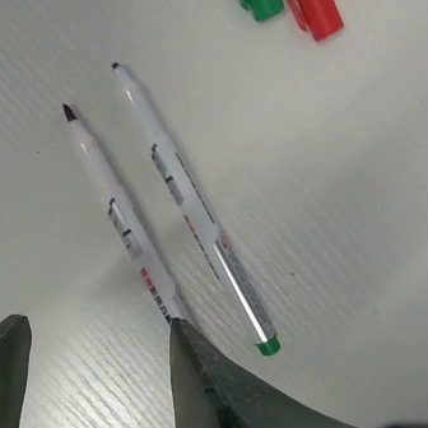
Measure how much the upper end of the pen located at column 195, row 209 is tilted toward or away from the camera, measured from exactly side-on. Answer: Toward the camera by 11 deg
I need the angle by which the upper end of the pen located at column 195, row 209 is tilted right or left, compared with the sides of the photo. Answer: Left by 29 deg
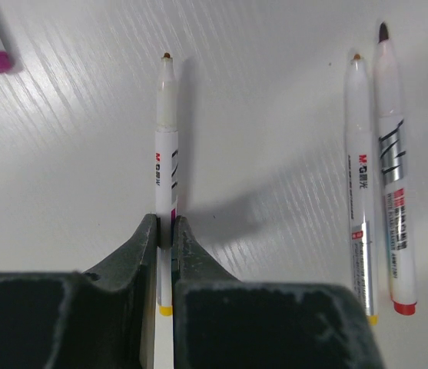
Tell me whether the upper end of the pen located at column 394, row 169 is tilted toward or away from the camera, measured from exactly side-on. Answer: Toward the camera
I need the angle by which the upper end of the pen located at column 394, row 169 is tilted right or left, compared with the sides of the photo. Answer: Left by 4 deg
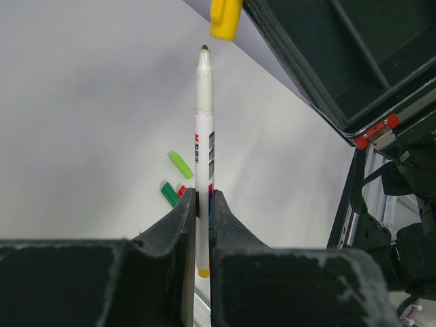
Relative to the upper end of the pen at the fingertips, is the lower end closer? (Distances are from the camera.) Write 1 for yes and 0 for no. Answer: 0
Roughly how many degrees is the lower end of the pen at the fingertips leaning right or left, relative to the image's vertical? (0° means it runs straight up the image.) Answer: Left by 1 deg
